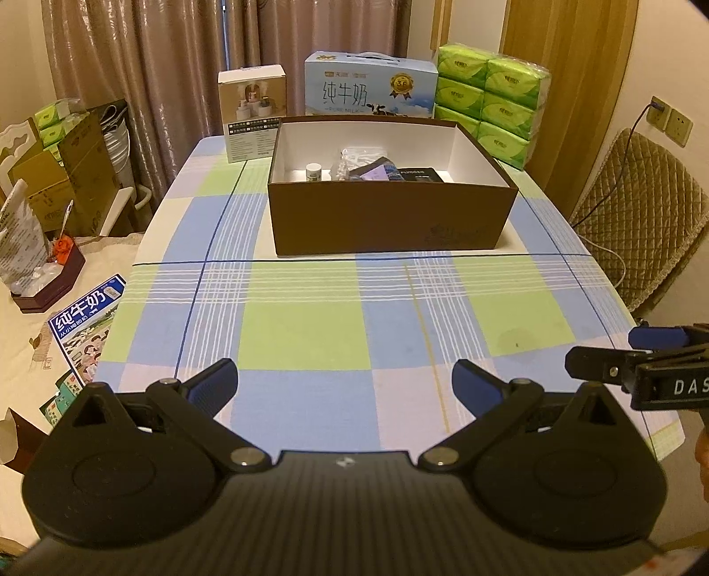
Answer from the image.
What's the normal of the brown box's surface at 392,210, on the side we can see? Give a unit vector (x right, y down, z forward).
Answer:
[0.11, 0.76, -0.64]
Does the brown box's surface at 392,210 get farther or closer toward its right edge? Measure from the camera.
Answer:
farther
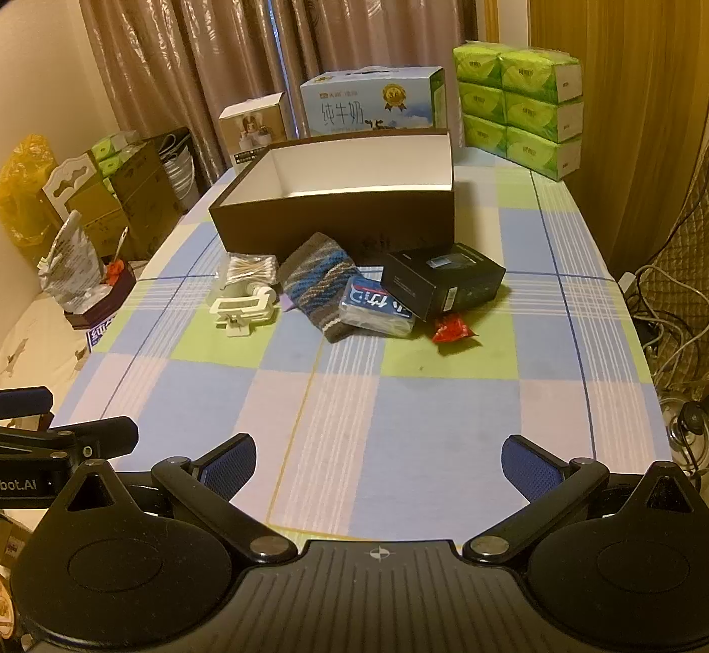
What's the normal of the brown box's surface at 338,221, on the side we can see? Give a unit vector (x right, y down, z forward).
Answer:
[-0.17, 0.75, -0.64]
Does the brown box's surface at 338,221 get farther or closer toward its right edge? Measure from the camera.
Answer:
closer
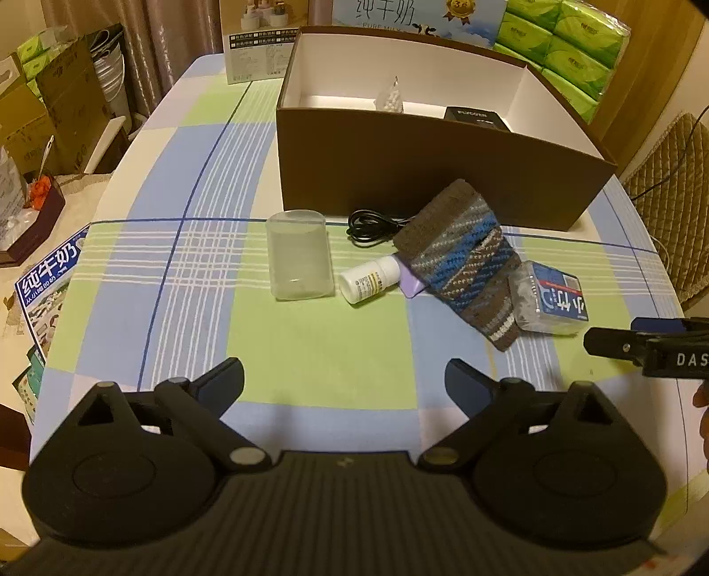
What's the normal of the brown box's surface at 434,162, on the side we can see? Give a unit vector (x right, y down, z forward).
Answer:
[0.04, 0.88, -0.47]
